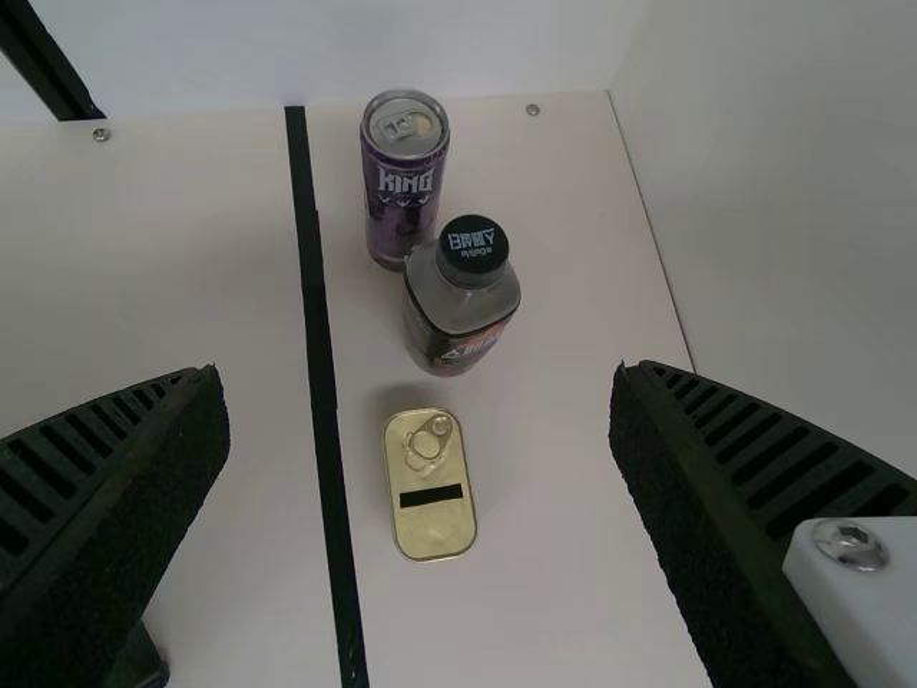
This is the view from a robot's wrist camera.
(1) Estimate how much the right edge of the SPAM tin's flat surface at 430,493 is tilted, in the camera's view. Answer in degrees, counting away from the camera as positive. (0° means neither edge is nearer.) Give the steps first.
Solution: Normal (right, down, forward): x=0.11, y=-0.35, z=-0.93
Result: 3
